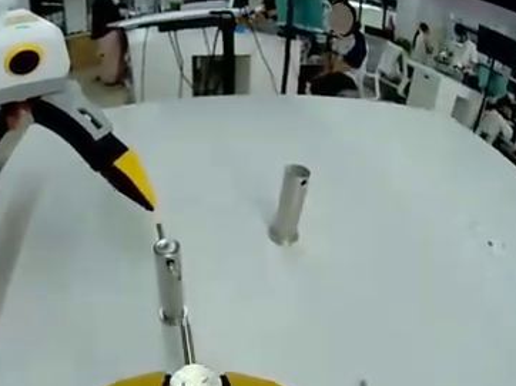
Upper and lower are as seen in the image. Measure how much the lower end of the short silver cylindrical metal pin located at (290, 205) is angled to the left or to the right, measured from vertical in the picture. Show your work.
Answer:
Ends: lower (279, 244); upper (299, 164)
Result: 14° to the left
